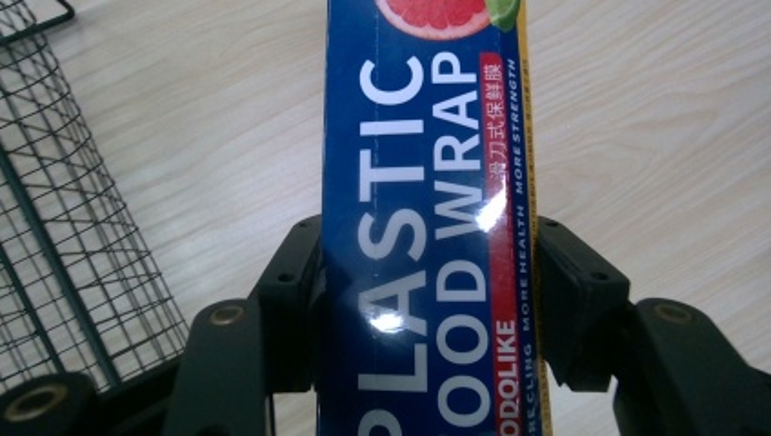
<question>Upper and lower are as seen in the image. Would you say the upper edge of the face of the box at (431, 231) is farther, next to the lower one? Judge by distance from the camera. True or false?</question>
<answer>True</answer>
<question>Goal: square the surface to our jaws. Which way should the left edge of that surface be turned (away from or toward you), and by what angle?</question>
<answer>Turn it toward me by 6°</answer>
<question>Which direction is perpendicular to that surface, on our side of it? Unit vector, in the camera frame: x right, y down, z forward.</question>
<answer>[-0.10, -0.17, -0.98]</answer>
